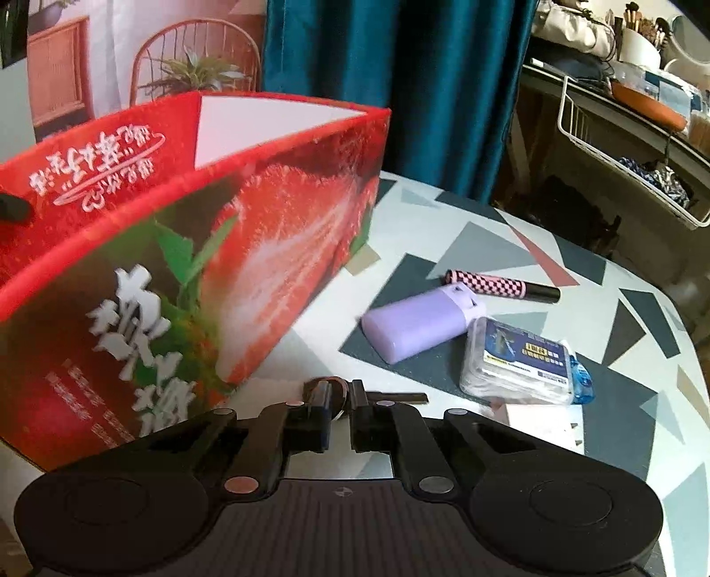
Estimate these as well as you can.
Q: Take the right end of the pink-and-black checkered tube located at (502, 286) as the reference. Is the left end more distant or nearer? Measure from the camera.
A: nearer
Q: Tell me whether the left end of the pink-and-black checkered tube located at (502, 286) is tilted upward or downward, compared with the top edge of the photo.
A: up
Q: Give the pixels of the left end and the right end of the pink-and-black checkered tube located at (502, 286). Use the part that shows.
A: (444, 276) and (560, 297)
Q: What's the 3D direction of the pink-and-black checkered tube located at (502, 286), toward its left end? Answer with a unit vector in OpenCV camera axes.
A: x=-0.99, y=-0.12, z=-0.09
